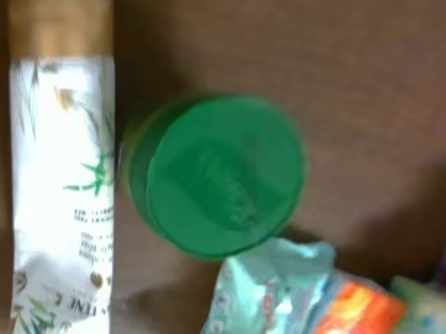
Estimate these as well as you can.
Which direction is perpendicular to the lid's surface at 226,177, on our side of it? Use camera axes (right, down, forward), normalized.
(0.41, 0.16, -0.90)
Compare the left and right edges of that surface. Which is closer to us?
the left edge
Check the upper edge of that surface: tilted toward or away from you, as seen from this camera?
toward me
